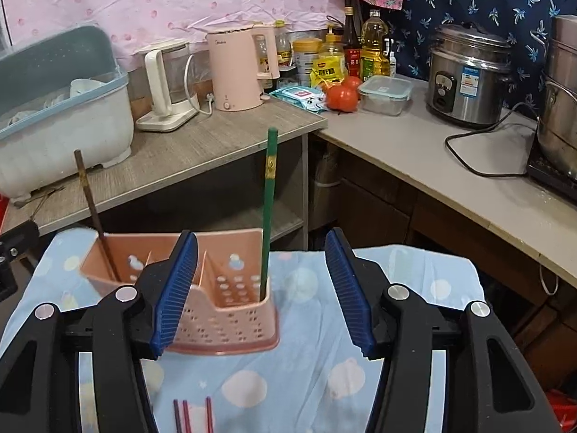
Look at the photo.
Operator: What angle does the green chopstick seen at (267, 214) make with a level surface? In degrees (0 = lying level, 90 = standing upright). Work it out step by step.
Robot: Ends: upper (272, 127); lower (262, 300)
Axis, lower to upper (right, down, forward): (0.08, -0.89, -0.44)
Up: (-0.04, -0.71, -0.70)
Result: 71 deg
